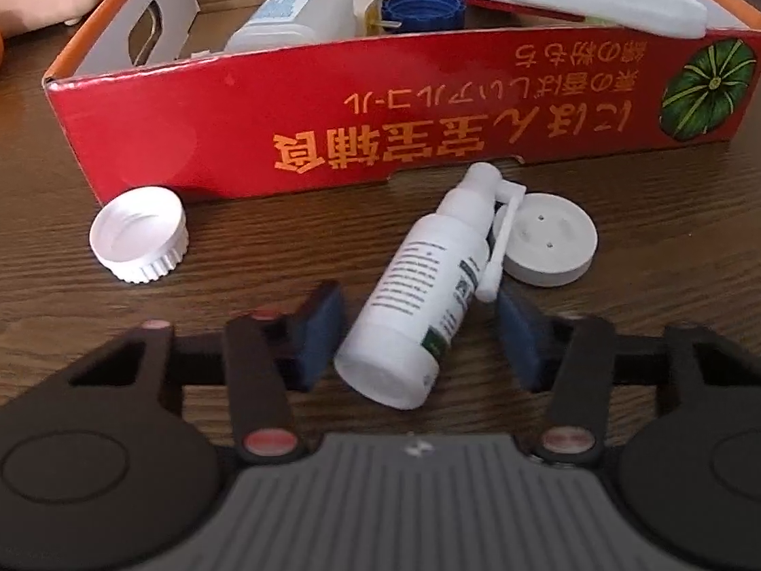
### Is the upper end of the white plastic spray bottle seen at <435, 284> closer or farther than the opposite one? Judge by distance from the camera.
farther

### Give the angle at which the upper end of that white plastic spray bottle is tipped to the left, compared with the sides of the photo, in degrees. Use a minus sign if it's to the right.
-30

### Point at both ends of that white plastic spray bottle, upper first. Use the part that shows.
<499, 169> and <367, 397>

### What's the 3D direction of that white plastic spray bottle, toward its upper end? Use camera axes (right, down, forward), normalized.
(0.46, -0.68, 0.56)

